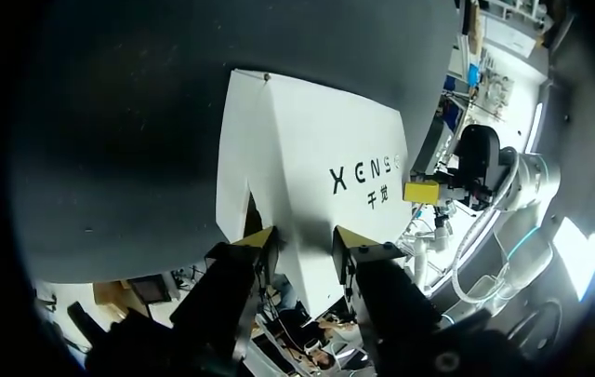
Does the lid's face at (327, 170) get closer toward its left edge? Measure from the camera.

yes

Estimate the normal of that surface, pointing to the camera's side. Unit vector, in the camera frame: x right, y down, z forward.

x=0.66, y=0.03, z=-0.75

